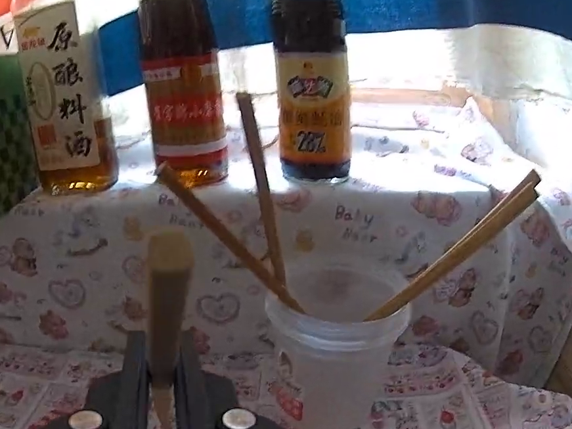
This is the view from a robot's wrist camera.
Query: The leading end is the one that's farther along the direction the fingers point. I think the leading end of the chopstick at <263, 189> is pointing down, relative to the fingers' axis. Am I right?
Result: yes
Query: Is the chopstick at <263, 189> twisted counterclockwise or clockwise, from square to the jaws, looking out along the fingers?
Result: counterclockwise
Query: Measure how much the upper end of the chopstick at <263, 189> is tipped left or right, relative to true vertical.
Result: 8° left
